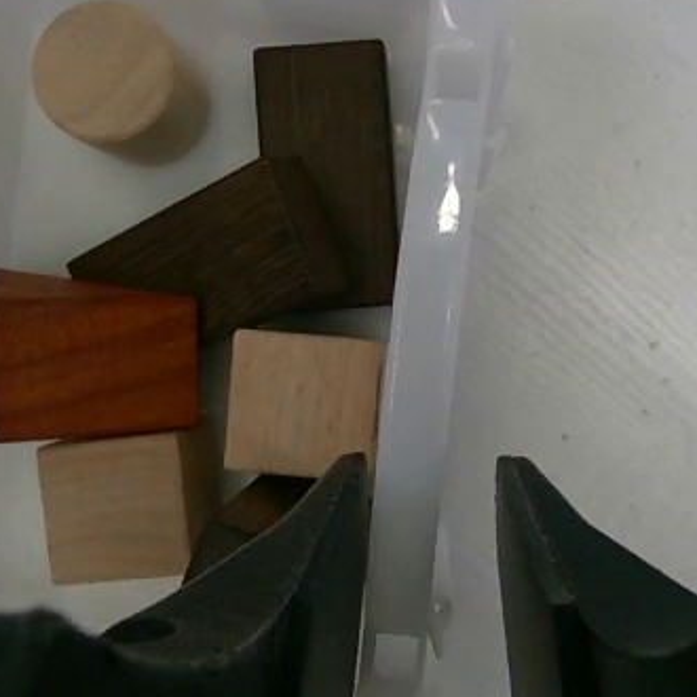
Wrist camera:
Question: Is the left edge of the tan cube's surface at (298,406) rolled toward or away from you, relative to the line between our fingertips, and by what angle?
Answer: 2° away

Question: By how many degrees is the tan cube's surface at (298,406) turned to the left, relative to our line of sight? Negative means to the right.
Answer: 12

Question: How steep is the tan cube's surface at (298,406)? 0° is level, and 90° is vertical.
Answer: 3°

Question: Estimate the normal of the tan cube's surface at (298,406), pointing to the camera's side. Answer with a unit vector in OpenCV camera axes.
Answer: (-0.14, -0.02, -0.99)

